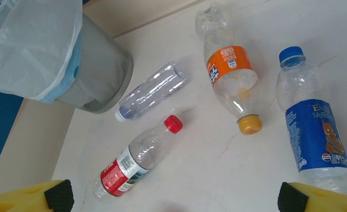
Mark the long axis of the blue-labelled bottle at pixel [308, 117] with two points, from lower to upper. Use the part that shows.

[331, 193] and [288, 47]

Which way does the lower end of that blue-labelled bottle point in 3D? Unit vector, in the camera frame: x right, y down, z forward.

x=-0.05, y=0.85, z=-0.53

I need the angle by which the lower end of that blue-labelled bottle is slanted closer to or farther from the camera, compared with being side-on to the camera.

Closer to the camera by 28°

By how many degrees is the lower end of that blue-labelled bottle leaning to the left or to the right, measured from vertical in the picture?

To the right by 16°

